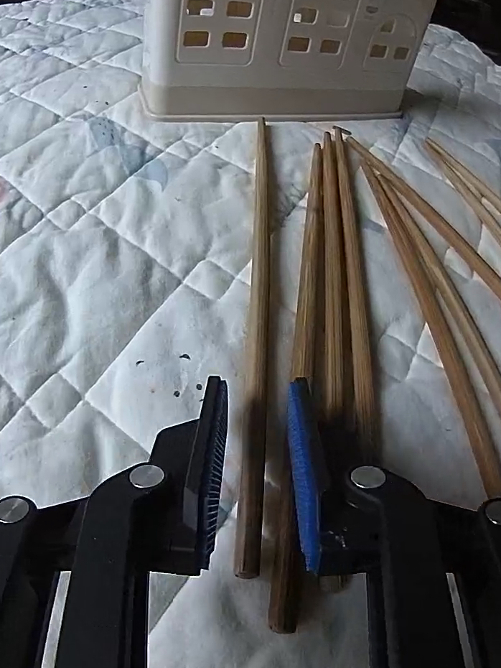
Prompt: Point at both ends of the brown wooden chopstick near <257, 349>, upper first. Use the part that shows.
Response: <265, 118> and <248, 578>

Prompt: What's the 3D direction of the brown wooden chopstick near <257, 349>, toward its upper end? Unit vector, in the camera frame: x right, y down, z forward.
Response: x=0.04, y=-0.83, z=0.56

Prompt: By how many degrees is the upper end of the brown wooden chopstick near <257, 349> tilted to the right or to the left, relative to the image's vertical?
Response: 2 degrees to the right.

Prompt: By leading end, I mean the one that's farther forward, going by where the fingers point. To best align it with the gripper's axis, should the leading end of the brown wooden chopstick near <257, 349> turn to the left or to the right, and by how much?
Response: Turn it 2 degrees to the left.

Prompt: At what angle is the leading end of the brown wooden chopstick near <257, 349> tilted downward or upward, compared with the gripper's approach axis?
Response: 34 degrees upward.

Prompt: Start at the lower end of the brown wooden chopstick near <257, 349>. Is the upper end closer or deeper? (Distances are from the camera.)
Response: Deeper.

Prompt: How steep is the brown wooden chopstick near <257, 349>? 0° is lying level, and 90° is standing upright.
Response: 1 degree.

